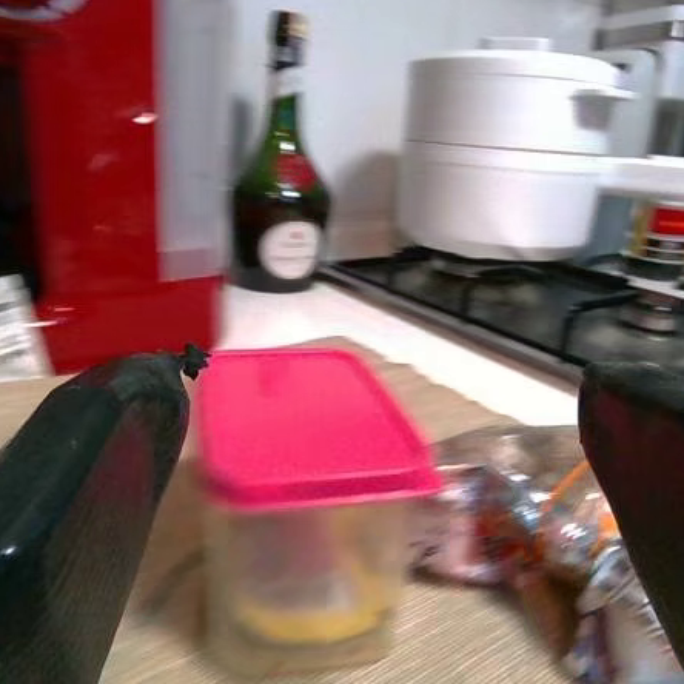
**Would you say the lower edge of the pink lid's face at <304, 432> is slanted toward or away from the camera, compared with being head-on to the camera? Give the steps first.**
Normal (right, down, forward): x=0.08, y=-0.93, z=-0.37
Result: Toward the camera

